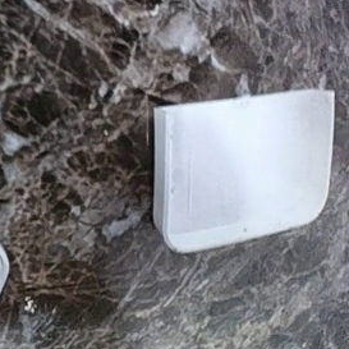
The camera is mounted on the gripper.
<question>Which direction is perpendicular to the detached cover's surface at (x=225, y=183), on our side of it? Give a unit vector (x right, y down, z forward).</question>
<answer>x=0.53, y=0.05, z=-0.85</answer>
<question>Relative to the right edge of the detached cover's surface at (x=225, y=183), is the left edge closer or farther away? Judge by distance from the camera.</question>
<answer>closer</answer>
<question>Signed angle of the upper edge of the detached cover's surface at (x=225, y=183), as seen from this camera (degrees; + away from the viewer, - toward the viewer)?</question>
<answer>-4</answer>
